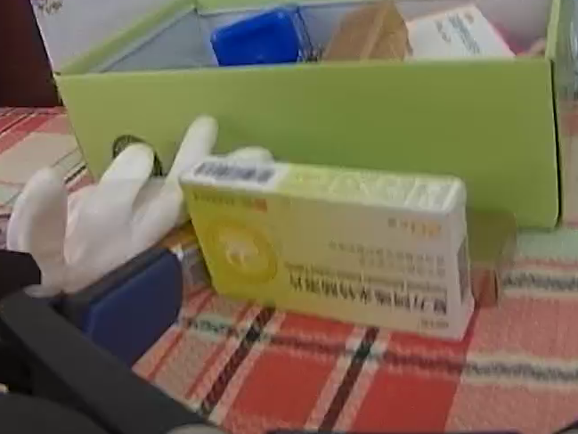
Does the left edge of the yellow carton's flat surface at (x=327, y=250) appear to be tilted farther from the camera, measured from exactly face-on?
Yep
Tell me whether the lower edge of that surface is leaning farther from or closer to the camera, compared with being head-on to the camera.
Farther from the camera
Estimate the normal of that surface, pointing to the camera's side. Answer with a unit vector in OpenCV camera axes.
[-0.47, 0.55, -0.69]
